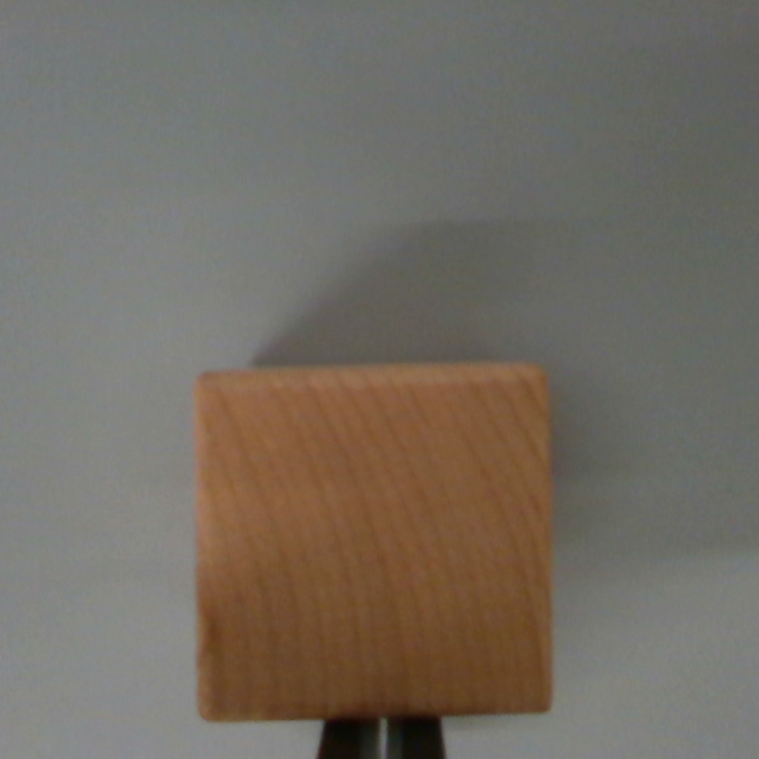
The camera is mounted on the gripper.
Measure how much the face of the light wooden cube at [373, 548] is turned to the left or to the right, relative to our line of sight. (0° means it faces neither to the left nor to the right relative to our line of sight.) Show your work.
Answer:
Normal (right, down, forward): x=0.01, y=0.04, z=-1.00
Result: 0 deg
